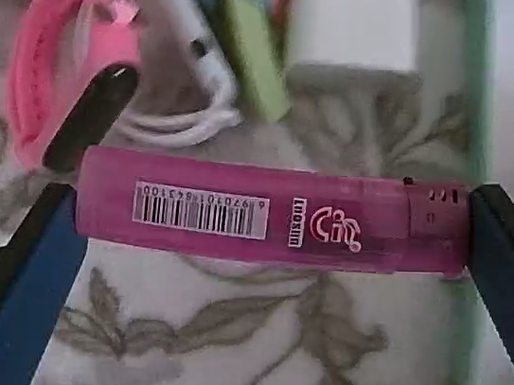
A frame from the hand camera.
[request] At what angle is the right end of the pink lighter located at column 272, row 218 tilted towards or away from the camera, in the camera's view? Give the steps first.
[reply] Ends: right column 469, row 234; left column 76, row 187
Axis, left to right (right, down, forward): [0.99, 0.12, -0.03]
Result: 0 degrees
